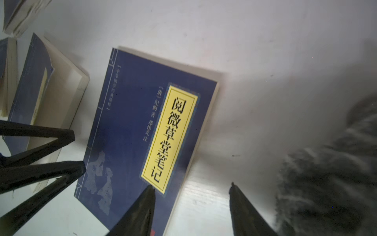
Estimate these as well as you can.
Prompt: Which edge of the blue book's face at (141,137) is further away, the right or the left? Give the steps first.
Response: Normal (right, down, forward): (-0.30, 0.03, -0.95)
Result: The left edge

